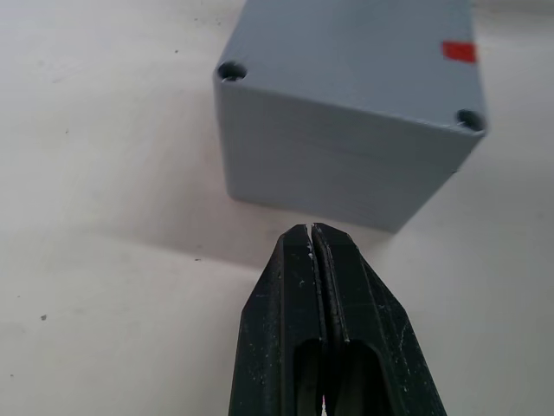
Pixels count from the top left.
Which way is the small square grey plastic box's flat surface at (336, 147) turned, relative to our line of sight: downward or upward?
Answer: Down
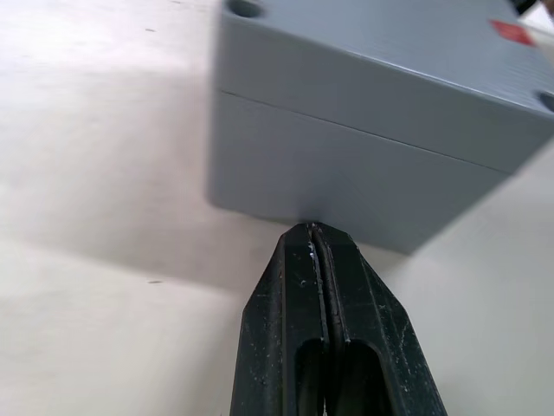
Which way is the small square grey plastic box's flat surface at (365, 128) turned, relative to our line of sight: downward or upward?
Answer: Down
